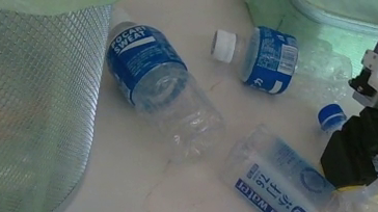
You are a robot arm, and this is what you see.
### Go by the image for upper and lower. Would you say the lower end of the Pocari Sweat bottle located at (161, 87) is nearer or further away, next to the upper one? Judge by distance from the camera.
Nearer.

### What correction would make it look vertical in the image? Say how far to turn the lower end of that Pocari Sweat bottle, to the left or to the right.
Turn it 36 deg to the left.

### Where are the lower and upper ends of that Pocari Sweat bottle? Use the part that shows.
(208, 150) and (107, 13)

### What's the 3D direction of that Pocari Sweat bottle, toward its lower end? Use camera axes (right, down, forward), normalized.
[0.55, 0.74, -0.39]

